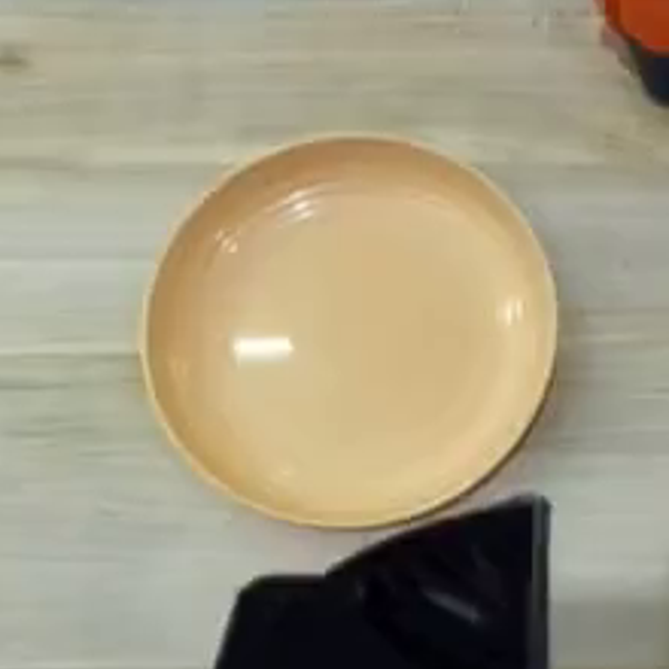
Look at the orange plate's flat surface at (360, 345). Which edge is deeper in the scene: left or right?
the left edge

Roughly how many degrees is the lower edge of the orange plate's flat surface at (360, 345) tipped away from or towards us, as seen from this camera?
towards us by 19°

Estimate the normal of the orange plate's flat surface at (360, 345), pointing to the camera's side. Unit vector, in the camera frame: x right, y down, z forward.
[-0.18, -0.33, -0.93]

